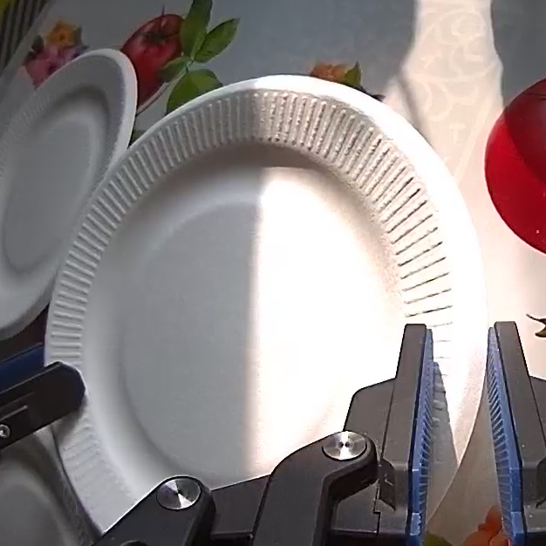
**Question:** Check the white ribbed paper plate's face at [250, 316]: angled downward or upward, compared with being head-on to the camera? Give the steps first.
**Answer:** Normal (right, down, forward): (-0.55, -0.24, -0.80)
Result: up

